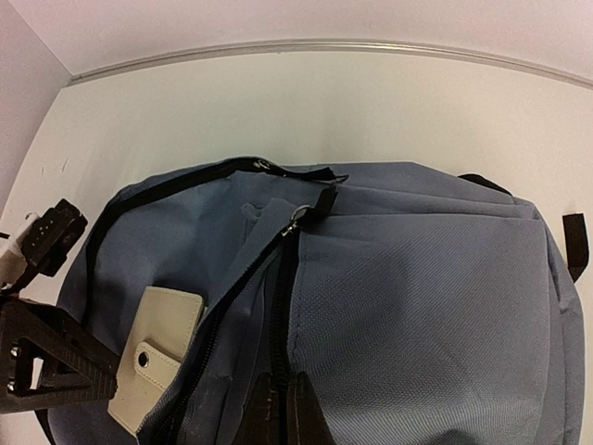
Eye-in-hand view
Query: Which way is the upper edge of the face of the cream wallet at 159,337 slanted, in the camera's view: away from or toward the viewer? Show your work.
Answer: Normal (right, down, forward): x=-0.37, y=-0.48, z=-0.80
Result: Away.
